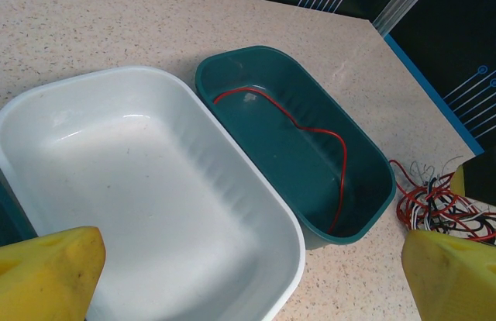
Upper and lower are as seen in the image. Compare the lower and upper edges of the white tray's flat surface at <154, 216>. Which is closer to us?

The lower edge.

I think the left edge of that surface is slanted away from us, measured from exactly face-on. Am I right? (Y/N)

N

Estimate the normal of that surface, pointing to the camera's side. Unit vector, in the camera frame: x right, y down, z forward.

(0.39, -0.49, -0.78)

